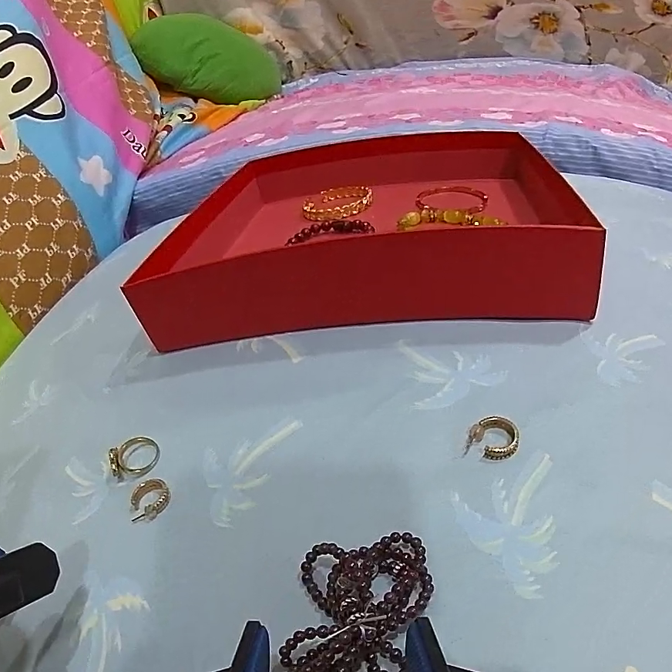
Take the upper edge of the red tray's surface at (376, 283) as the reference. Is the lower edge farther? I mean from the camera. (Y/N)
Y

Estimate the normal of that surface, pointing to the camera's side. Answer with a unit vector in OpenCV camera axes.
x=-0.14, y=0.62, z=-0.77

